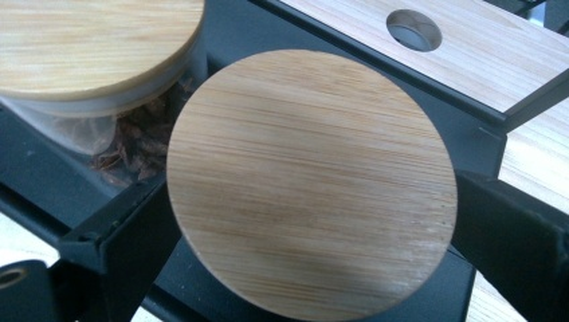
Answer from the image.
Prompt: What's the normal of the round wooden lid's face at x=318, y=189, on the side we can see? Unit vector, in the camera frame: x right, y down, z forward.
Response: [0.15, -0.42, -0.90]

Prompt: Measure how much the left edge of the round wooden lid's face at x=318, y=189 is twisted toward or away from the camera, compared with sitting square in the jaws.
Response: 8° toward the camera

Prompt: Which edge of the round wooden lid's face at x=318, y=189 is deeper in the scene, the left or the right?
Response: The right edge

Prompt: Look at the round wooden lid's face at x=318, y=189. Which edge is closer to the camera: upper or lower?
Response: The lower edge

